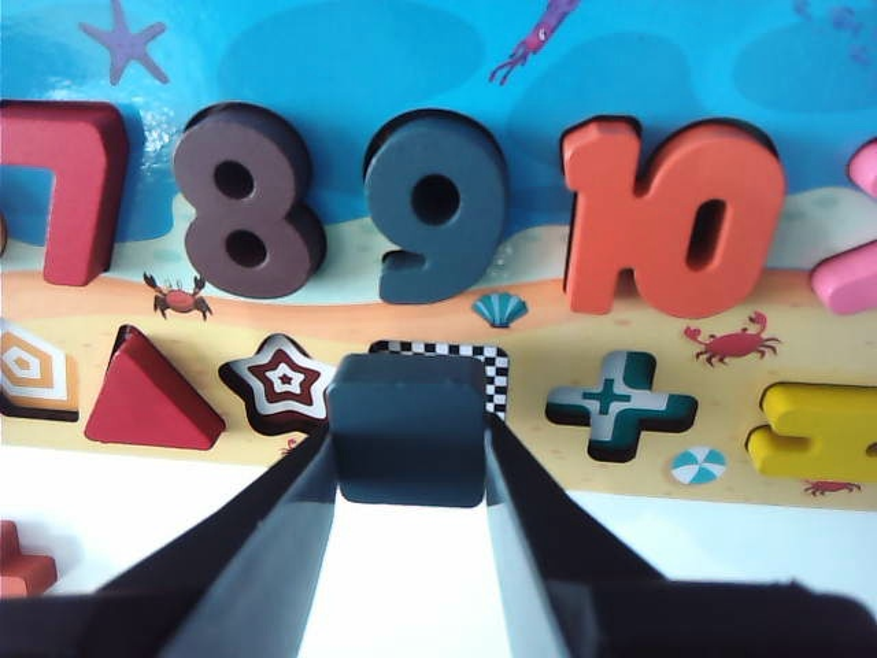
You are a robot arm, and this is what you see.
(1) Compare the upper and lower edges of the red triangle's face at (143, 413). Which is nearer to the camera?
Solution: the upper edge
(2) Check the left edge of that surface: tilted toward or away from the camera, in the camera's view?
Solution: away from the camera
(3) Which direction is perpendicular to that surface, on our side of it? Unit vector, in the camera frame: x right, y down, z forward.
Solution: [-0.10, 0.55, -0.83]
